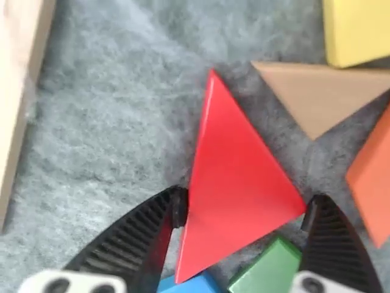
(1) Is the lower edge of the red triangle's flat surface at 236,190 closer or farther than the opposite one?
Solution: Farther.
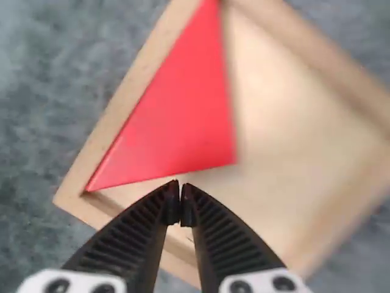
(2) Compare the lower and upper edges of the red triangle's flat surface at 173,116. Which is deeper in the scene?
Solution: The lower edge.
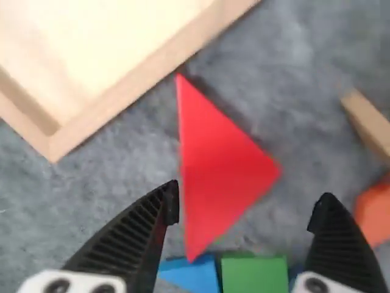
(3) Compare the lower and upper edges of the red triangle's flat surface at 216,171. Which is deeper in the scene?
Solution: The lower edge.
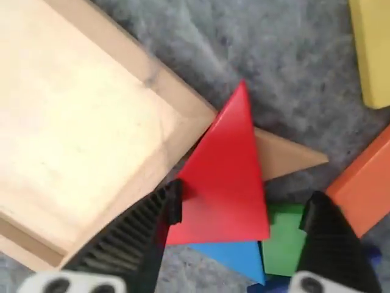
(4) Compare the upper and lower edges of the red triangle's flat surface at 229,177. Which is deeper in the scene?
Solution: The lower edge.
